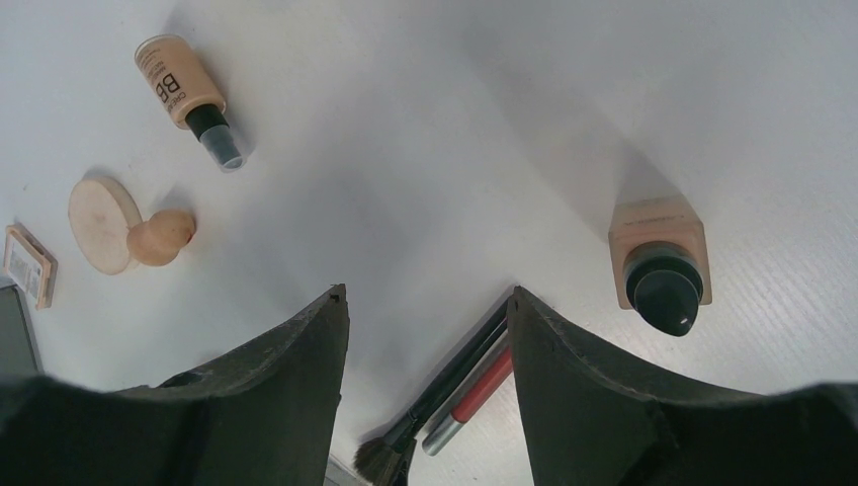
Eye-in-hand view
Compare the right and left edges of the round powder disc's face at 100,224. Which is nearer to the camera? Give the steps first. Normal (right, down, forward): [-0.40, 0.22, -0.89]
Result: Right
